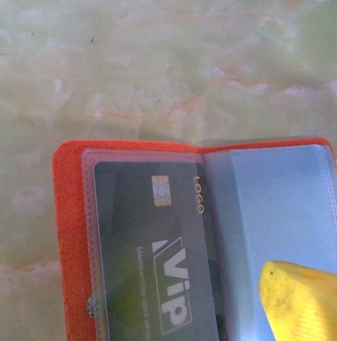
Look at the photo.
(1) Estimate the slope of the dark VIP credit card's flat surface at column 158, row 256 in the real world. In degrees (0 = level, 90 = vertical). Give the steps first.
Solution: Normal (right, down, forward): [0.68, -0.15, -0.71]
Up: [0.31, -0.15, -0.94]
Result: 25°
